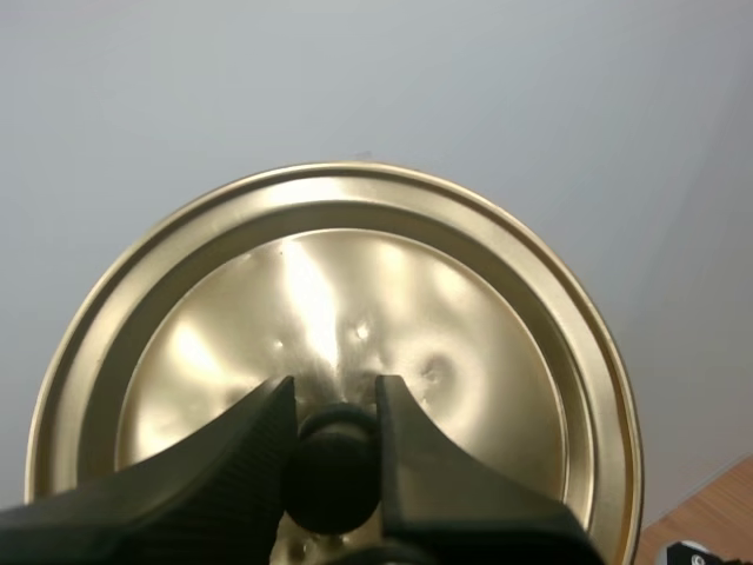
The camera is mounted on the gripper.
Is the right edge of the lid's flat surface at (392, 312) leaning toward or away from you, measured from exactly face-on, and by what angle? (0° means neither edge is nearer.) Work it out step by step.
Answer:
Normal (right, down, forward): (-0.07, -0.04, -1.00)
Result: toward me by 2 degrees
